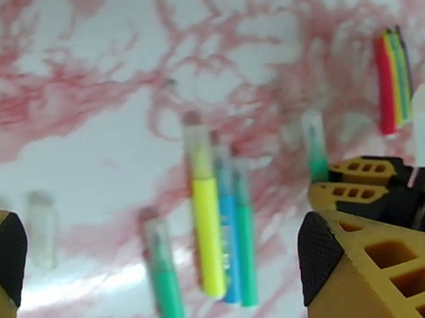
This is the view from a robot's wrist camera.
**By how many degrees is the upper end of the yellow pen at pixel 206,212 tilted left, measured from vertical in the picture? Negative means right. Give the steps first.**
Ends: upper 196,124; lower 215,298
Result: 6

